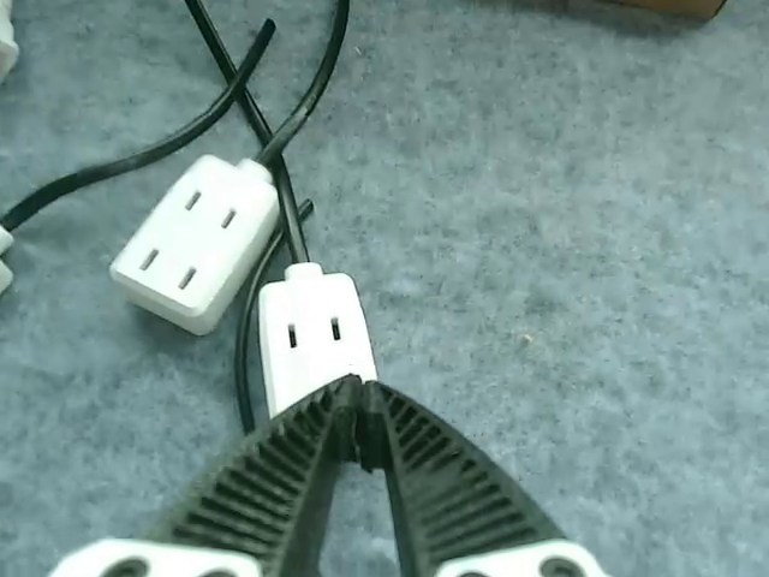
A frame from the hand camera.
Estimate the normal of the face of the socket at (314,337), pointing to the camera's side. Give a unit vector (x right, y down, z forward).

[0.09, -0.46, -0.88]

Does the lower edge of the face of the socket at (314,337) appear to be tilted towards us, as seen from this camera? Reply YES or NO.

YES

